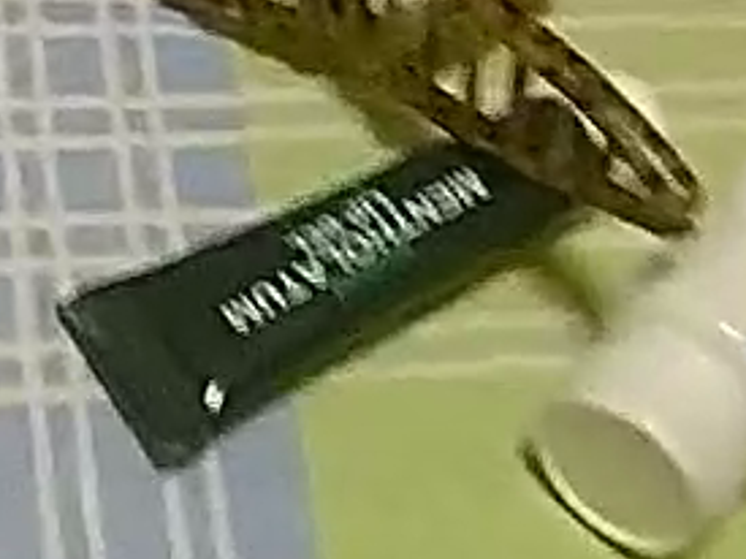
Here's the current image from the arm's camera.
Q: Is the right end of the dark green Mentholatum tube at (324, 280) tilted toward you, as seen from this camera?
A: Nope.
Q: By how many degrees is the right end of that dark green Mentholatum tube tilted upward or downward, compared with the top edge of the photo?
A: 28 deg up.
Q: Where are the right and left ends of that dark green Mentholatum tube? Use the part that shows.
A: (548, 160) and (98, 397)
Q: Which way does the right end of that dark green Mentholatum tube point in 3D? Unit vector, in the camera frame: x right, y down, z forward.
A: [0.82, -0.43, 0.36]
